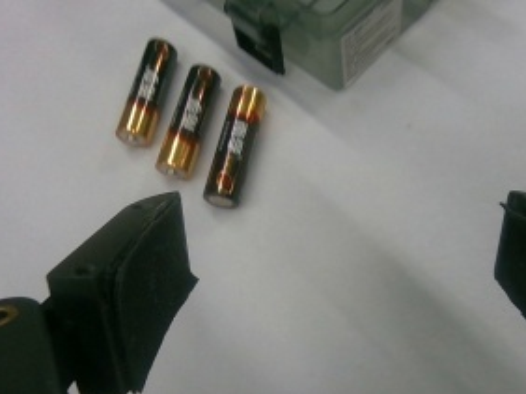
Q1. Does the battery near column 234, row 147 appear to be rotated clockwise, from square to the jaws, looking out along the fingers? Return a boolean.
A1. true

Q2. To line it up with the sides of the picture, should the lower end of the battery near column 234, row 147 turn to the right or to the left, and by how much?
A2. turn it 16 deg right

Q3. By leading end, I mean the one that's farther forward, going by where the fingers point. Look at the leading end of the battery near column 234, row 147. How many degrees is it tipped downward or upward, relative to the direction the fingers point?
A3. 56 deg up

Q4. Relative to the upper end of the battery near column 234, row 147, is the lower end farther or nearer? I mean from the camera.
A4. nearer

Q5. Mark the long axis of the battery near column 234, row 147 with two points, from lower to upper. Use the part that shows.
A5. column 218, row 206 and column 251, row 85

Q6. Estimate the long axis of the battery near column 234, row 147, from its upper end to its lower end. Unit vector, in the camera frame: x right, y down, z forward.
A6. (-0.23, 0.92, -0.32)

